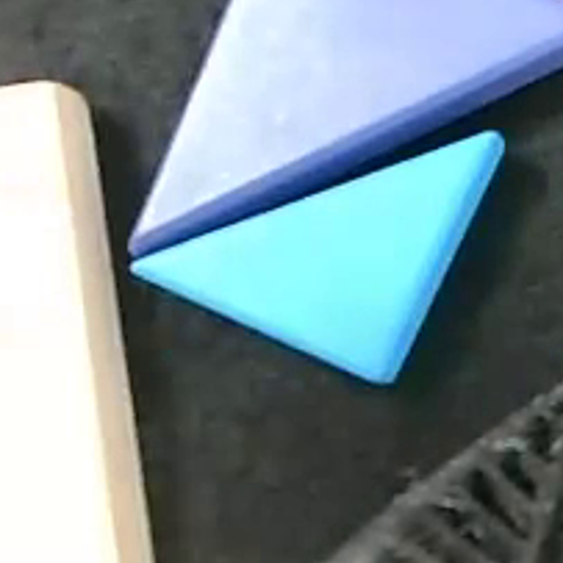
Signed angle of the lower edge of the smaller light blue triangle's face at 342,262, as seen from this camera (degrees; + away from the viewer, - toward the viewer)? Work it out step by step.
Normal (right, down, forward): [-0.34, -0.11, -0.94]
Result: -7

